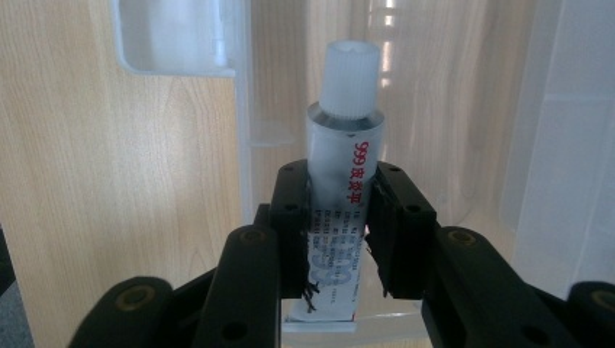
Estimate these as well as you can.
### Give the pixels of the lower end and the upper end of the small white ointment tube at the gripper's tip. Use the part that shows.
<330, 326> and <348, 40>

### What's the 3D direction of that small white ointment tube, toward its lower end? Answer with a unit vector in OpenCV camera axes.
x=-0.03, y=0.95, z=0.30

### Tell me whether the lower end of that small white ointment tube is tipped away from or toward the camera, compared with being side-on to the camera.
Away from the camera

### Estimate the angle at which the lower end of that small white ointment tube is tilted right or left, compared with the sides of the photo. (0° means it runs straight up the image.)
4 deg left

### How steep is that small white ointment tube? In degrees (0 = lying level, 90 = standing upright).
2 deg

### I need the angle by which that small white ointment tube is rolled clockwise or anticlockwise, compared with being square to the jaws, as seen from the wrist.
1 deg clockwise

